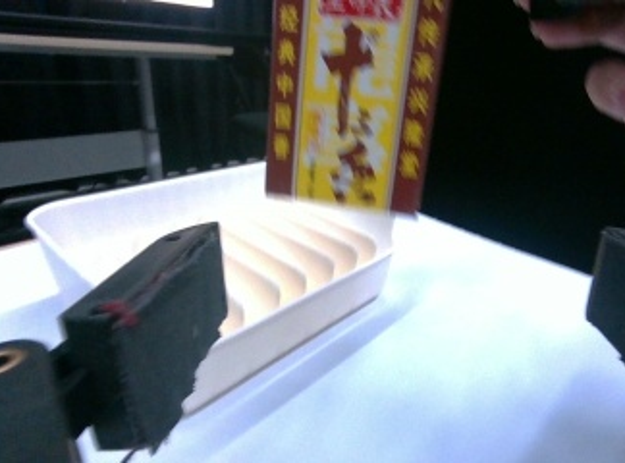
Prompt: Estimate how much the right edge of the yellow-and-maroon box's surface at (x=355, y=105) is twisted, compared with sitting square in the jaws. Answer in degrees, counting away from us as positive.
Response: -12

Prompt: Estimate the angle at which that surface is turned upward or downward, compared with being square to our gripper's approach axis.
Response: 0°

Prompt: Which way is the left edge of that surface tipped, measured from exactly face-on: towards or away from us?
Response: away

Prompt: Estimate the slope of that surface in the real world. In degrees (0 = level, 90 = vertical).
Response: 85°

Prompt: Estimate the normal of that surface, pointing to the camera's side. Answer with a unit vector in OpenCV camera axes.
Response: [-0.32, 0.30, -0.90]

